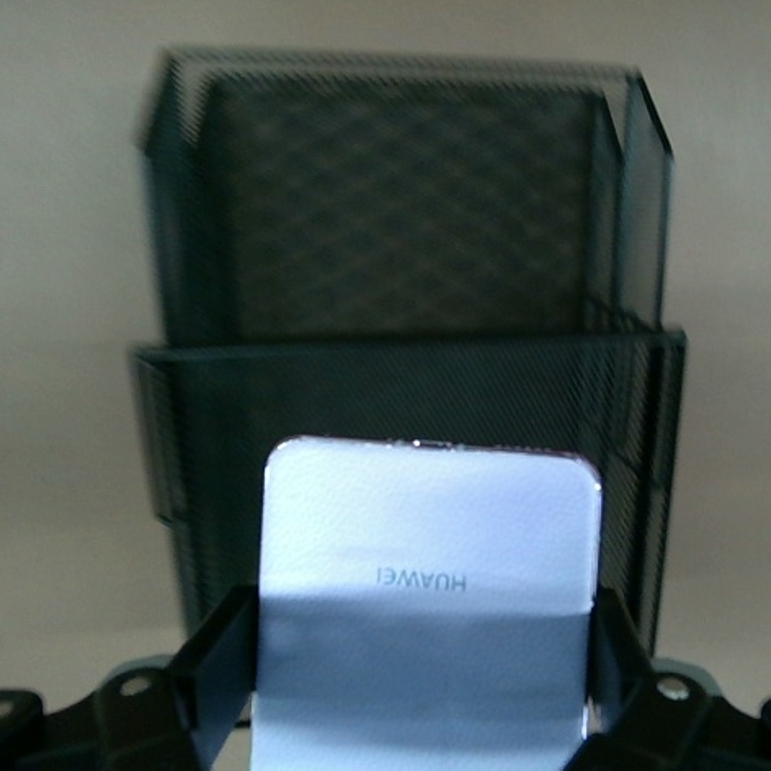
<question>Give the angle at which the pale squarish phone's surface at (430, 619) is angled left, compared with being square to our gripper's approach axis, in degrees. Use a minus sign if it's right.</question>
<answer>3</answer>
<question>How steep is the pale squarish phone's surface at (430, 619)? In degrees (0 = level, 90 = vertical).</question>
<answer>20 degrees</answer>
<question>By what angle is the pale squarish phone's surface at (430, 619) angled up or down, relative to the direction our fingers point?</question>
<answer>up by 8 degrees</answer>
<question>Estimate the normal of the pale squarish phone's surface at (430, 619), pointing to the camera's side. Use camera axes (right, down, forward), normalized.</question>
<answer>[-0.18, -0.01, -0.98]</answer>
